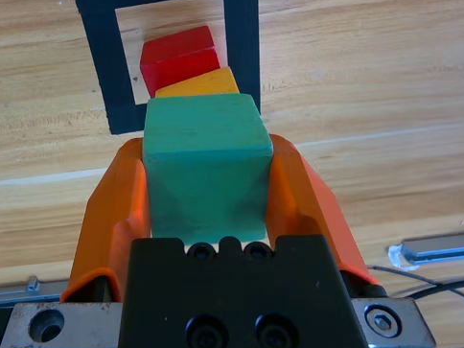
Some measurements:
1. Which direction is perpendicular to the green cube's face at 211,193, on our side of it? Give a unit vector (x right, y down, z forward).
x=0.12, y=0.56, z=-0.82
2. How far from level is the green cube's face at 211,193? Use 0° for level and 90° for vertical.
4°
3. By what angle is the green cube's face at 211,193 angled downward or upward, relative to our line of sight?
Downward by 37°
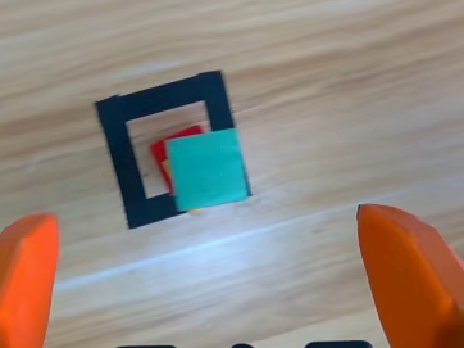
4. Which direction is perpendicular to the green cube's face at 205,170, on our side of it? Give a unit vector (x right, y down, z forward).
x=0.02, y=0.17, z=-0.99
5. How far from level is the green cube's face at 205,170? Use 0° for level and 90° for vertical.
10°
